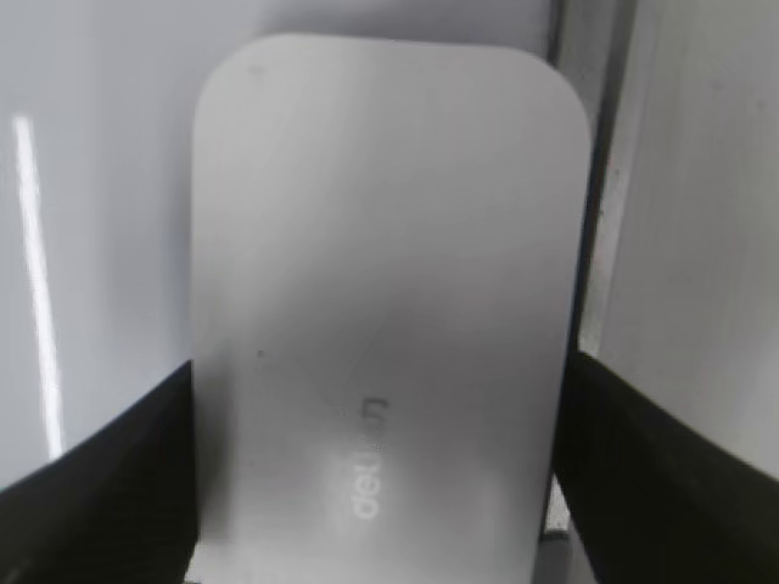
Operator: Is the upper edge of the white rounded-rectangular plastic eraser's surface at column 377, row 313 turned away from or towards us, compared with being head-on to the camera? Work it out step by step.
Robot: Normal (right, down, forward): x=0.00, y=0.22, z=-0.98
Result: towards us
